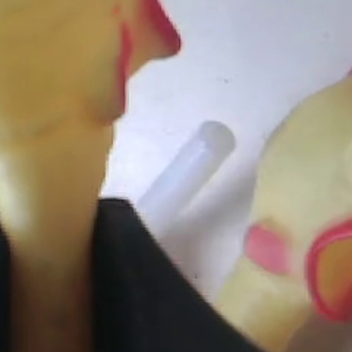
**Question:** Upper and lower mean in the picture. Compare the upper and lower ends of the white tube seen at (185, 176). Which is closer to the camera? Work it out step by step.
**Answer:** Ends: upper (228, 128); lower (143, 225)
Axis, lower to upper (right, down, forward): (0.53, -0.61, -0.58)
Result: upper

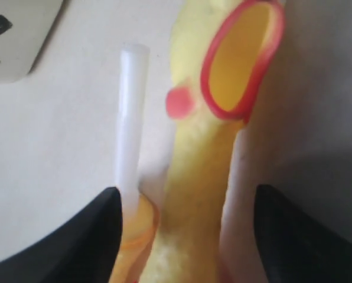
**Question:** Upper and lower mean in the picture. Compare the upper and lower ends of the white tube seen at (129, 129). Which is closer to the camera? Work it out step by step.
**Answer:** Ends: upper (135, 44); lower (123, 214)
Axis, lower to upper (right, down, forward): (0.11, -0.95, -0.31)
Result: upper

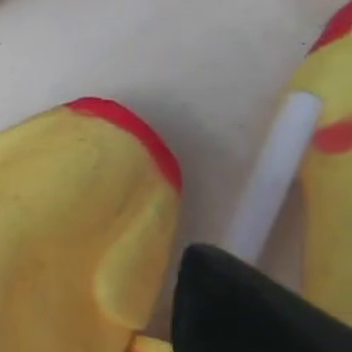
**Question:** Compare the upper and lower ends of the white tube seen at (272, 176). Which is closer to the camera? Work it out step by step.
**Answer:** Ends: upper (309, 93); lower (237, 258)
Axis, lower to upper (right, down, forward): (0.39, -0.91, 0.13)
Result: lower

